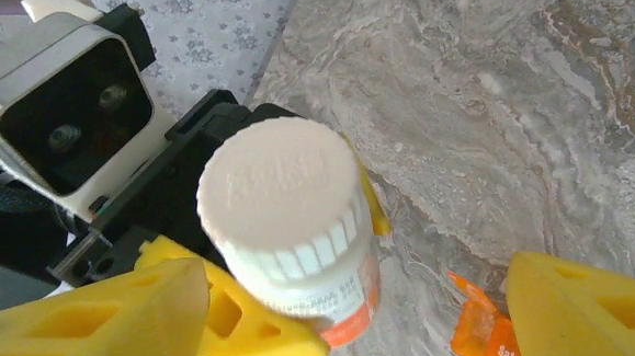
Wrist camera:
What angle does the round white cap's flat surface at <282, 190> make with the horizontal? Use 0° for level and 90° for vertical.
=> 39 degrees
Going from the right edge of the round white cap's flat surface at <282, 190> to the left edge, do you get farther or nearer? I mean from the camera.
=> Farther
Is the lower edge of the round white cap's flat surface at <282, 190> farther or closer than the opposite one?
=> Closer
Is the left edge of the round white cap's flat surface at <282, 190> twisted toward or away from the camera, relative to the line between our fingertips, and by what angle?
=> 5 degrees away from the camera
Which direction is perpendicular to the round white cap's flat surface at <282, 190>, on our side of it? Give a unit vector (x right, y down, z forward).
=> x=-0.17, y=-0.50, z=-0.85
